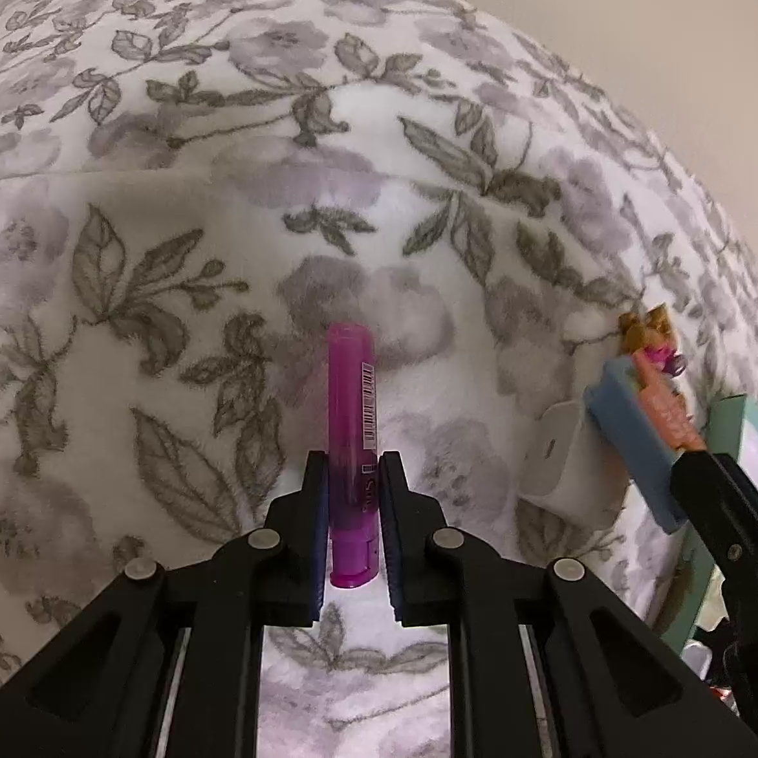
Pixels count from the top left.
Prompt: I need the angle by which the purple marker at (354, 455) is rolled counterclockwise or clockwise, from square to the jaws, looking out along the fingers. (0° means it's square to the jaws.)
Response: counterclockwise by 1°

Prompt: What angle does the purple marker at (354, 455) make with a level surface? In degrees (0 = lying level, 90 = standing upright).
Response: 3°

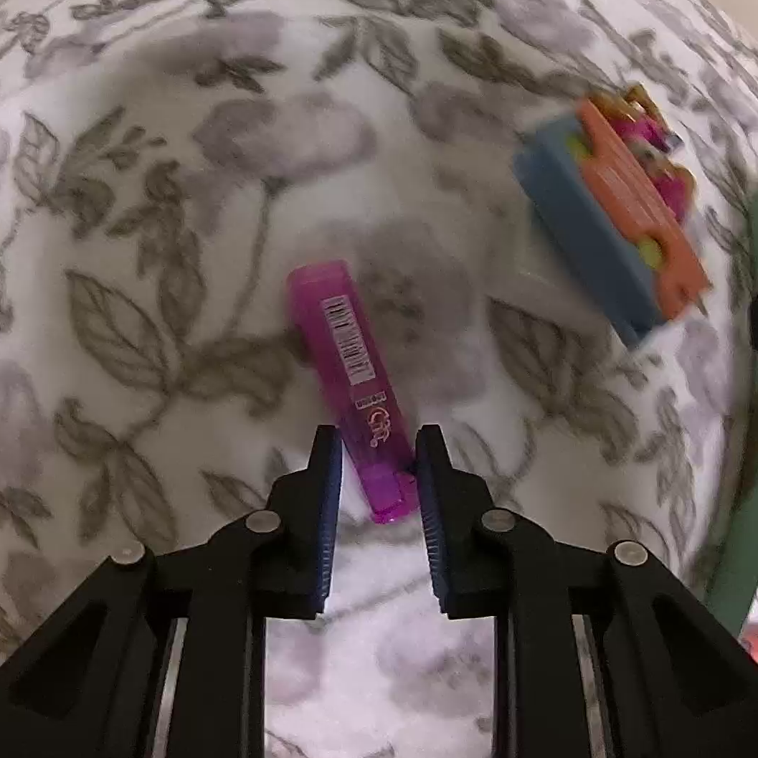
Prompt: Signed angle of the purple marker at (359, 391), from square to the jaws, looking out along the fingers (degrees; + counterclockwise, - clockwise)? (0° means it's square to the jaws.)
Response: 20

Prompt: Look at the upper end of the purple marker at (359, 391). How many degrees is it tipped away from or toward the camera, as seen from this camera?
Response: toward by 3°

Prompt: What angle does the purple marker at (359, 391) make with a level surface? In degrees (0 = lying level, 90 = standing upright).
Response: 4°

